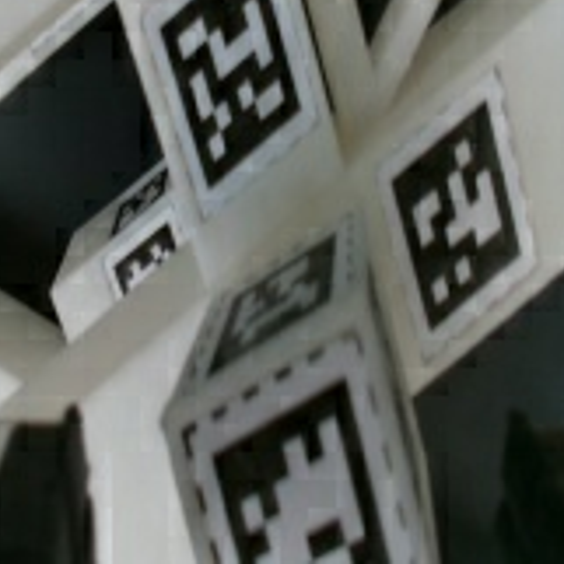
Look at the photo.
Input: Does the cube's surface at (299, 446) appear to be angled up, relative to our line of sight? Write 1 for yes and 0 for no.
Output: 0
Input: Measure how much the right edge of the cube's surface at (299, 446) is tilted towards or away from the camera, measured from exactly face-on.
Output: 3 deg away from the camera.
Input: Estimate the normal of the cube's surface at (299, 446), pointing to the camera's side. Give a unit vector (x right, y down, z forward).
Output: [0.01, 0.33, -0.94]
